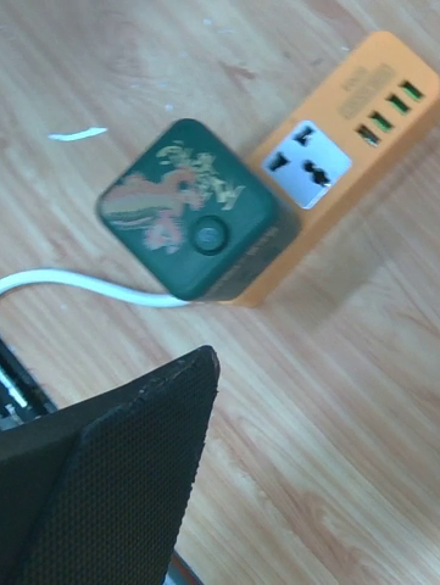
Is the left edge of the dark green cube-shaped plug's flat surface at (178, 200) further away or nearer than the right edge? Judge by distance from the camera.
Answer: further away
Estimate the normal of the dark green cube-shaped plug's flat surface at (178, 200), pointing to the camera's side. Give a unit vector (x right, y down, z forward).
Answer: (-0.31, -0.01, -0.95)
